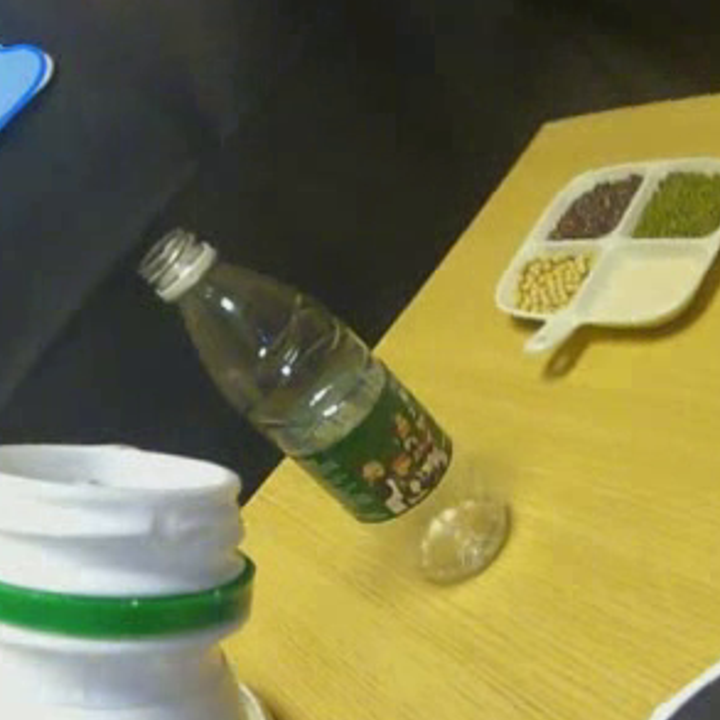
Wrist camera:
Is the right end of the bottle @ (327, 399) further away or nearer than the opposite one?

further away

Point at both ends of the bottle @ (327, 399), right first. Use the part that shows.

(487, 564) and (154, 244)

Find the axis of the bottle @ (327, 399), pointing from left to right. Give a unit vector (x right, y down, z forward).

[0.62, 0.70, 0.36]

